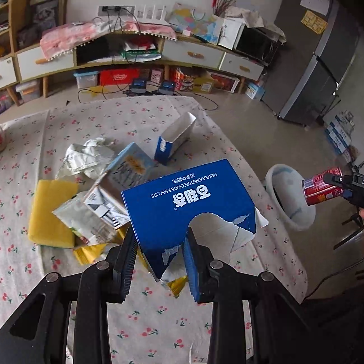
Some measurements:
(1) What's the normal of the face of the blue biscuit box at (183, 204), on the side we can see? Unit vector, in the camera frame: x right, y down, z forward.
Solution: (0.14, -0.48, -0.87)
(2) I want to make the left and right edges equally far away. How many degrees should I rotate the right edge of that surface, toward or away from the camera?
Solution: turn it 9 degrees toward the camera
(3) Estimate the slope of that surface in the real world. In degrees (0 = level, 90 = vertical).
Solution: 10 degrees
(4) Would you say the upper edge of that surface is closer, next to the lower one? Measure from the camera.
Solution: no
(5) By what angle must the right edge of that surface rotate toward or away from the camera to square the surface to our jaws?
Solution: turn it 1 degree toward the camera
